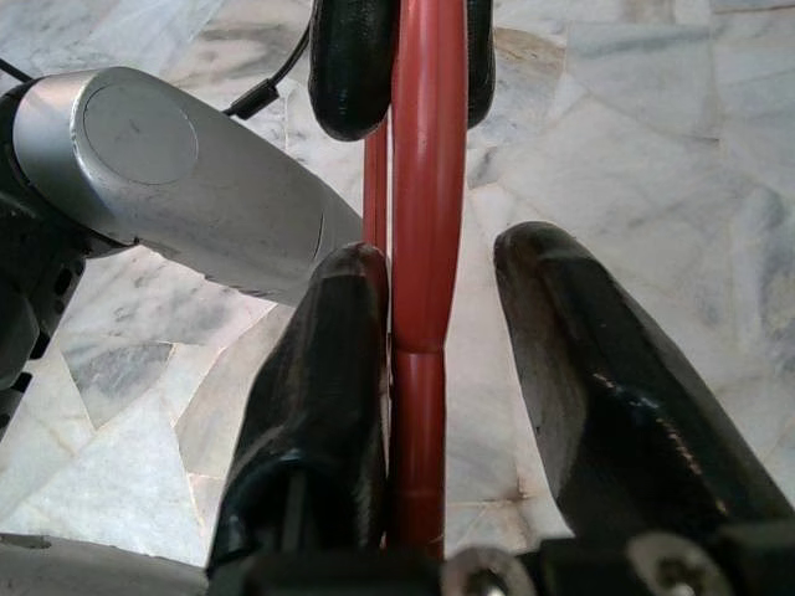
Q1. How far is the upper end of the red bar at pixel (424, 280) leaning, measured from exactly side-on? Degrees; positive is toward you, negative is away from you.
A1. 8

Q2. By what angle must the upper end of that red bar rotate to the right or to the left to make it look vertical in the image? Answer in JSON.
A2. {"turn": "left", "degrees": 2}

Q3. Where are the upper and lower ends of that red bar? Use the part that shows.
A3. (433, 0) and (416, 554)

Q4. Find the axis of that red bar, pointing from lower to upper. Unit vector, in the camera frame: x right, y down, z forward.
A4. [0.02, -0.99, -0.14]

